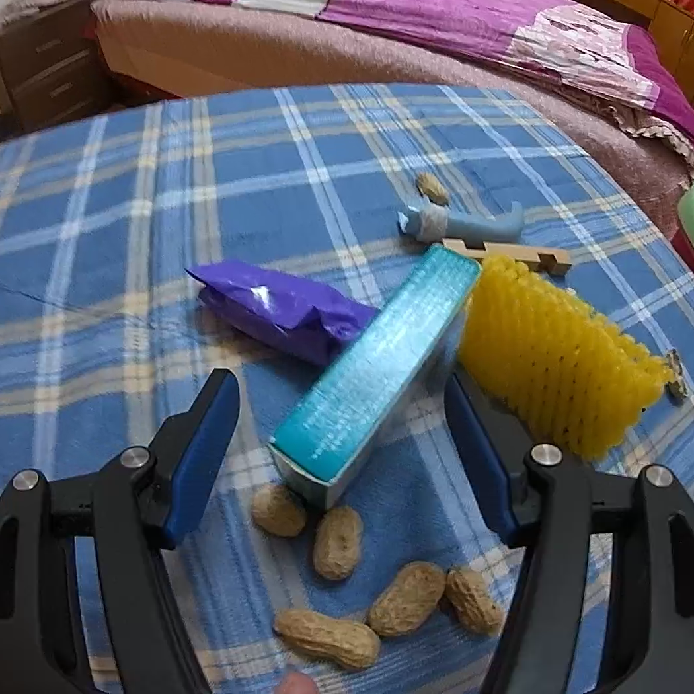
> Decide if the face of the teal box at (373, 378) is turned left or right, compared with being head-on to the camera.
right
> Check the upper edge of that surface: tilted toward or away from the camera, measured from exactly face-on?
away
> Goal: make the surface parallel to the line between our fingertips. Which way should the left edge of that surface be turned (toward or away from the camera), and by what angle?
turn it 4° away from the camera
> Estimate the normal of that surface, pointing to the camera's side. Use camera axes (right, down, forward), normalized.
x=0.08, y=-0.50, z=-0.86
